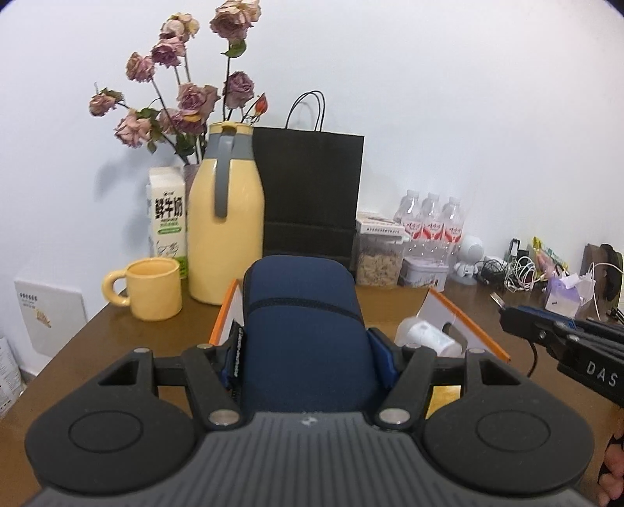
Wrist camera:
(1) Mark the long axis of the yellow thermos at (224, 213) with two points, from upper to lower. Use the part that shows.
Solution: (237, 121) and (217, 305)
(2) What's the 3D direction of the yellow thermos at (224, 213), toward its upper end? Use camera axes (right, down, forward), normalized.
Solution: x=0.16, y=-0.95, z=-0.25
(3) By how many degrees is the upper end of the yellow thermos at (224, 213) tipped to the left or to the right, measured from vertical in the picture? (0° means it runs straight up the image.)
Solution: 6° right
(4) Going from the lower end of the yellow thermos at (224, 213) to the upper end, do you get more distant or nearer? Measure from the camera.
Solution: nearer
